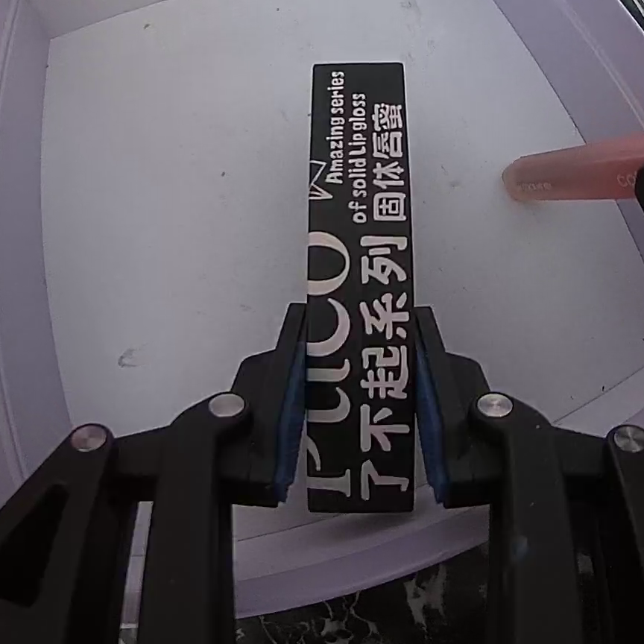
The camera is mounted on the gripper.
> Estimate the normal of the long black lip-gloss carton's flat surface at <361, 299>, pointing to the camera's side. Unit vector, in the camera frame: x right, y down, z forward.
x=-0.10, y=-0.03, z=-0.99
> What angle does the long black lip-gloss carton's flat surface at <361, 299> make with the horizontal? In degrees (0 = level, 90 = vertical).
10 degrees
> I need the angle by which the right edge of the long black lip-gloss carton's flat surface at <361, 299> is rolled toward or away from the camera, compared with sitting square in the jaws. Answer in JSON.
{"direction": "toward", "degrees": 2}
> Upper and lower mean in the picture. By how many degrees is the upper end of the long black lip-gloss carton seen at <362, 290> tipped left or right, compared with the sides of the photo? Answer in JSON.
{"direction": "none", "degrees": 0}
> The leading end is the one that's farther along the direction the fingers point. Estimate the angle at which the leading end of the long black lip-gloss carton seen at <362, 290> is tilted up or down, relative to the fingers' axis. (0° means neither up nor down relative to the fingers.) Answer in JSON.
{"direction": "up", "degrees": 58}
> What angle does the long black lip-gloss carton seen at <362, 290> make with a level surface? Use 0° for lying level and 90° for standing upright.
7 degrees
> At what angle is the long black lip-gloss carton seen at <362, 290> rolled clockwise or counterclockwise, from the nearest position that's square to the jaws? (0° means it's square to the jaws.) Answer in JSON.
{"direction": "none", "degrees": 0}
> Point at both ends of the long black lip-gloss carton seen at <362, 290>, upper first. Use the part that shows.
<361, 63> and <363, 515>
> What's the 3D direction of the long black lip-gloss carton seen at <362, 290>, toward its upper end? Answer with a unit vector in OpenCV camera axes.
x=0.01, y=-1.00, z=0.03
